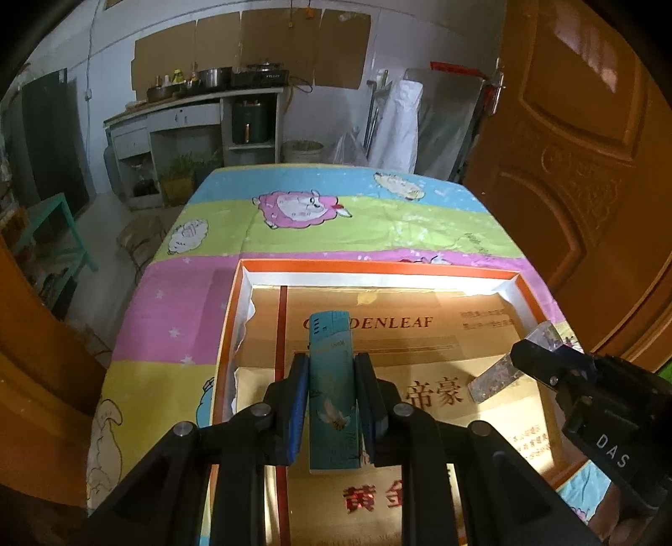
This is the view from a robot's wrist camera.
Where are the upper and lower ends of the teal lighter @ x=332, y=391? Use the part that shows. x=330, y=311 and x=335, y=470
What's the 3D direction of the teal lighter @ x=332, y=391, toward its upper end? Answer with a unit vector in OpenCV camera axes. (-0.04, -0.77, 0.64)
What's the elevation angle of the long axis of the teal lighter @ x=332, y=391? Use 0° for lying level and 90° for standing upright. 7°
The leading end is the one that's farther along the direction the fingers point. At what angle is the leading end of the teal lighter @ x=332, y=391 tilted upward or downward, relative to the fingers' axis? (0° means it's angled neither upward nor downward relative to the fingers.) 39° up
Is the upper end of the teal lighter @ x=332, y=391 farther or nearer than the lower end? farther
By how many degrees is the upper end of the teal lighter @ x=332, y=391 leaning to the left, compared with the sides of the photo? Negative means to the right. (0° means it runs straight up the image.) 2
